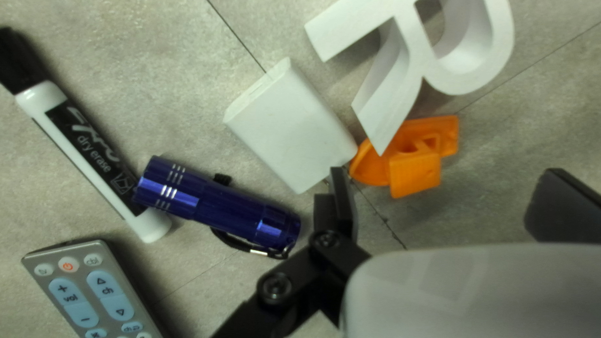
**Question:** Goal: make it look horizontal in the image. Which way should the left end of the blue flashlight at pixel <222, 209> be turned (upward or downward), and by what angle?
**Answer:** Turn it 21 degrees downward.

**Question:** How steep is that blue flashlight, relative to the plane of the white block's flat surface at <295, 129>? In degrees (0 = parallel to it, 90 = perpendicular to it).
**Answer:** 1 degree.

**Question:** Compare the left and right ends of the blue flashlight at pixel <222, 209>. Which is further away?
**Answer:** The right end.

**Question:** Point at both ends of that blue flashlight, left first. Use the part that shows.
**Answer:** <140, 177> and <297, 238>

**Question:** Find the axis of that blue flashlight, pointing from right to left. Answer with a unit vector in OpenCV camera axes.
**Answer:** x=-0.85, y=-0.40, z=-0.35

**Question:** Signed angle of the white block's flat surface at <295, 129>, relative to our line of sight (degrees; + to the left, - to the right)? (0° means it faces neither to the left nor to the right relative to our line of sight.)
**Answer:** -4

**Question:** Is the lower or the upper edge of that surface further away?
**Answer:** The lower edge.

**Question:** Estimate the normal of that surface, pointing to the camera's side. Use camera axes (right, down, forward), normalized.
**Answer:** x=0.08, y=0.51, z=-0.86

